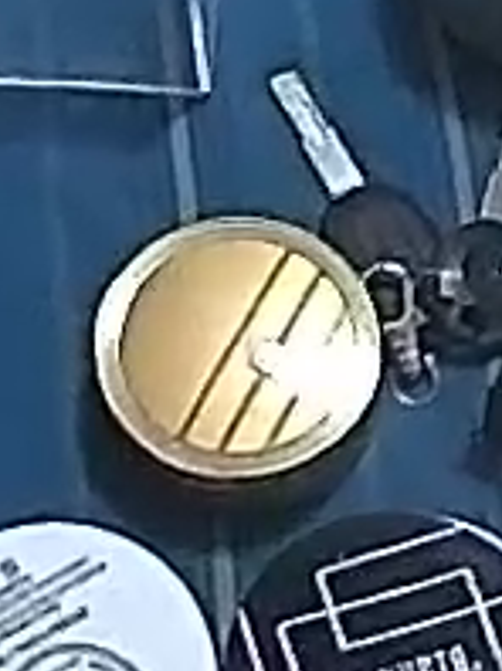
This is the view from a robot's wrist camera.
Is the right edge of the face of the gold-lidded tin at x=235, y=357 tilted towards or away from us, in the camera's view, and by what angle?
towards us by 4 degrees

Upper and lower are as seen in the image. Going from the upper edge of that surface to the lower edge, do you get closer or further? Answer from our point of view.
closer

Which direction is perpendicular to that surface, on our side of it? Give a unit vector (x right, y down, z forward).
(-0.06, -0.39, -0.92)

